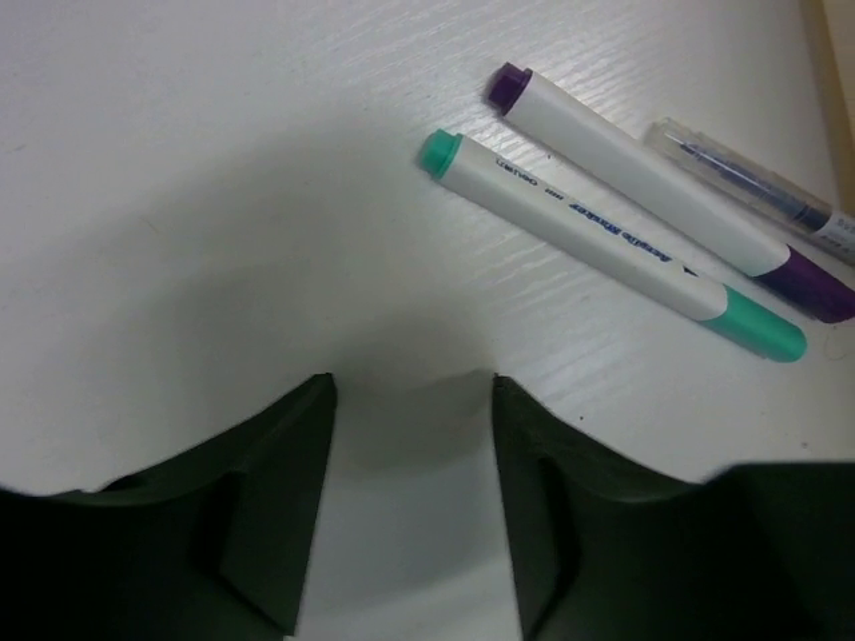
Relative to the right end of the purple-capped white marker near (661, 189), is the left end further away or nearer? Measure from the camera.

nearer

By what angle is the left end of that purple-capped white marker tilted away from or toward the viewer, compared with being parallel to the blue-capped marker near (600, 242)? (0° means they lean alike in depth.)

2 degrees away from the viewer

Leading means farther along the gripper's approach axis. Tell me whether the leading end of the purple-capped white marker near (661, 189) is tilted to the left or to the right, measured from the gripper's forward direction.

to the left

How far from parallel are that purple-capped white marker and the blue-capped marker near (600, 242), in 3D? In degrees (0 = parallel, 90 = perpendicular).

4 degrees

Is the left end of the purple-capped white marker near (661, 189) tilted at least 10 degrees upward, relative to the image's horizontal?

yep

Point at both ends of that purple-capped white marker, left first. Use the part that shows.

(495, 75) and (849, 319)

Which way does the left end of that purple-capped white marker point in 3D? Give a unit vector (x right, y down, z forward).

x=-0.86, y=-0.49, z=-0.16

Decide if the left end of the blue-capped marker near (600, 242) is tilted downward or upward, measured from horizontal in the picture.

upward

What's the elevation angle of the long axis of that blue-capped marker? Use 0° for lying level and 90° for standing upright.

0 degrees

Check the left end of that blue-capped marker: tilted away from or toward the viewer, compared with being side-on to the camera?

toward the viewer

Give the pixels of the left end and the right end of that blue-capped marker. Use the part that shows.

(424, 144) and (801, 355)

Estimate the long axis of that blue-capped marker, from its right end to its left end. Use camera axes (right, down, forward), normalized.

x=-0.89, y=-0.43, z=-0.17

